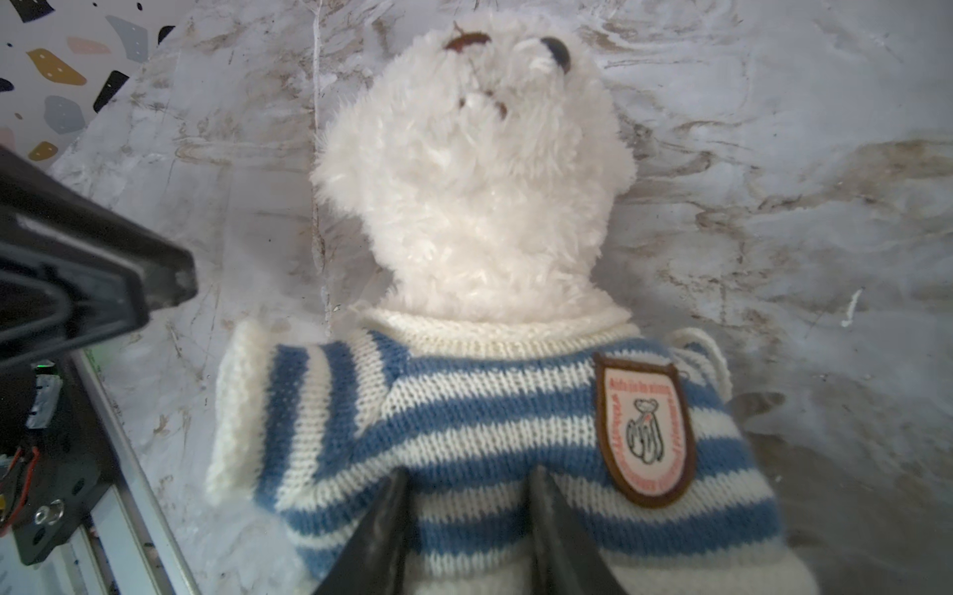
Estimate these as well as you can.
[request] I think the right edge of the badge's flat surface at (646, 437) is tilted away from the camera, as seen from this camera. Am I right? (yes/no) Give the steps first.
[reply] Normal (right, down, forward): [0.07, -0.36, -0.93]
Result: Yes.
